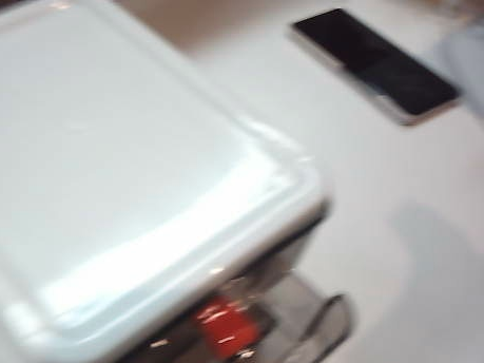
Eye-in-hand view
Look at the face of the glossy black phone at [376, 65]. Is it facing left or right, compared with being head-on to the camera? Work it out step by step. Normal (right, down, forward): (0.16, -0.66, -0.74)
Result: right
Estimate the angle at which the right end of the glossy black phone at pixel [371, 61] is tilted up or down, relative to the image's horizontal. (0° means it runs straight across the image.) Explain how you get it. Ends: right [441, 114]; left [303, 9]
Result: 38° down
